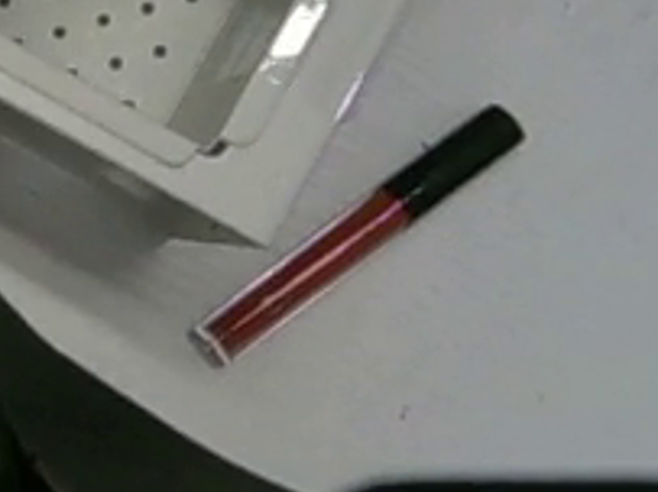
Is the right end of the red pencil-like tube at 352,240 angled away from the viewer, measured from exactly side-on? Yes
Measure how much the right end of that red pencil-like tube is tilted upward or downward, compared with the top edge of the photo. 37° upward
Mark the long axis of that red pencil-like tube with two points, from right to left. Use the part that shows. 511,119 and 202,352
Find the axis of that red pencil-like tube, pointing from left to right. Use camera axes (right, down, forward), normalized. [0.77, -0.62, 0.15]
